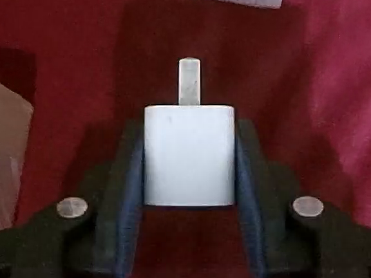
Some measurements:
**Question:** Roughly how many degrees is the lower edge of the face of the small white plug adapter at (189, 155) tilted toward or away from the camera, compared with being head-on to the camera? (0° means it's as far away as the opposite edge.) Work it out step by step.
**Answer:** Normal (right, down, forward): [-0.01, 0.00, -1.00]
Result: away from the camera by 2°

